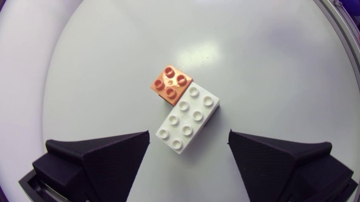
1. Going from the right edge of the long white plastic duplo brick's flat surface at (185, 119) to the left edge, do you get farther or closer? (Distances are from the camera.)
farther
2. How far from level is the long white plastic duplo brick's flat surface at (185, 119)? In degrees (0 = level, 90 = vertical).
5°
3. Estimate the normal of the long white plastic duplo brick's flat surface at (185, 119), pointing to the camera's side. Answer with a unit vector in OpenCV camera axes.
x=-0.20, y=-0.16, z=-0.97
